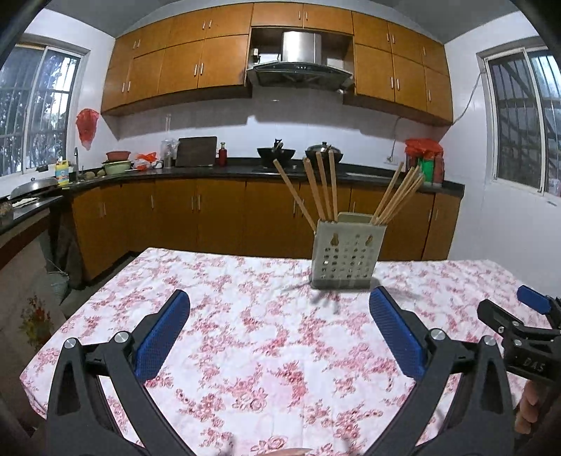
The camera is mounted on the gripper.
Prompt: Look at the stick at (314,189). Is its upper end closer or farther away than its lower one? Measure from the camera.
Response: Closer.

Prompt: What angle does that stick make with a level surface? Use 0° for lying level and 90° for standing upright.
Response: 60 degrees.

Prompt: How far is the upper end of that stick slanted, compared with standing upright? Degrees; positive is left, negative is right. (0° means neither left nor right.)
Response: 19

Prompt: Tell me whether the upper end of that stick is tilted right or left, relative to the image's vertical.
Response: Left.

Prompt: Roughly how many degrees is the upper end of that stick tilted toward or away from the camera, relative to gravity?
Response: Toward by 25 degrees.

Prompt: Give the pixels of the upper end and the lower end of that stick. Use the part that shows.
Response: (305,157) and (322,220)

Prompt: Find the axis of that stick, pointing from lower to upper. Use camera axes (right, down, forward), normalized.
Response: x=-0.31, y=-0.73, z=-0.60

